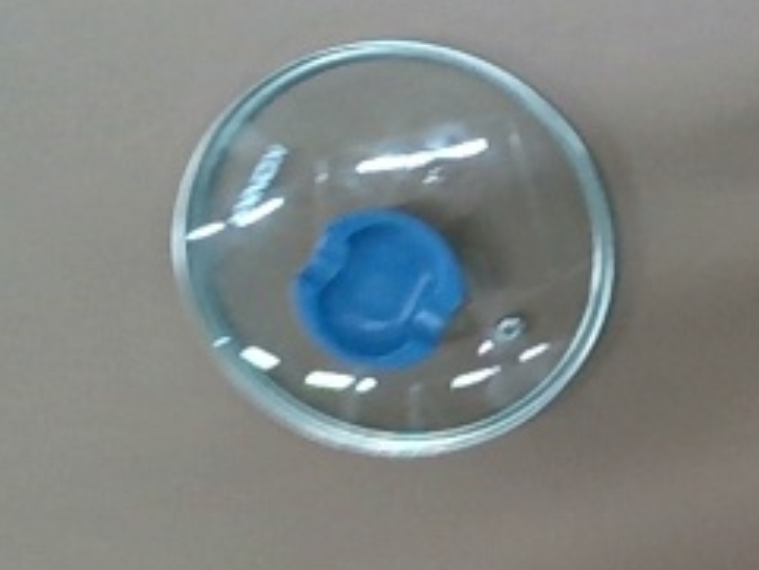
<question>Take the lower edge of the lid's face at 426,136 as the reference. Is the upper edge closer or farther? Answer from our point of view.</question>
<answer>Closer.</answer>
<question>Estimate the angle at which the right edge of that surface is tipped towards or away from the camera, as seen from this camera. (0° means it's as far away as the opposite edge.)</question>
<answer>9° towards.</answer>
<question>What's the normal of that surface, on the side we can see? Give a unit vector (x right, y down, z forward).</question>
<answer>(-0.19, 0.30, -0.94)</answer>
